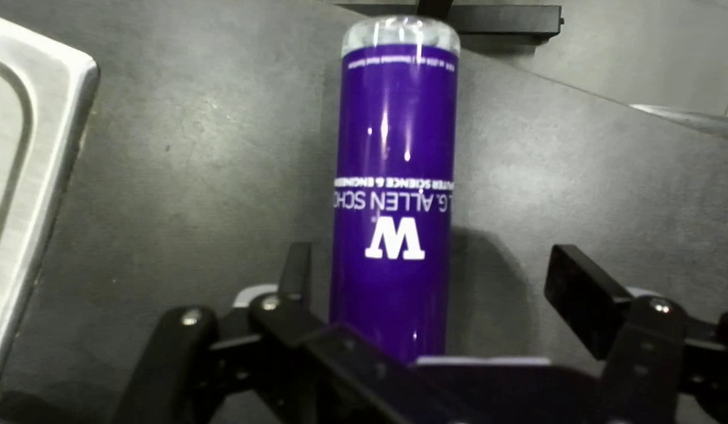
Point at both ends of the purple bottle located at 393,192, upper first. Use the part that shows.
398,16 and 389,361
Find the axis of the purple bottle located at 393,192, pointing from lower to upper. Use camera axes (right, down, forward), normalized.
x=0.03, y=-1.00, z=-0.01
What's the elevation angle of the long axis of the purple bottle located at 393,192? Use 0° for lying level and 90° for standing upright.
0°
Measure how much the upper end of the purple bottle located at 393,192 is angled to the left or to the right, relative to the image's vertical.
right by 1°
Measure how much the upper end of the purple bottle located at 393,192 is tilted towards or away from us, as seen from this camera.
away by 3°
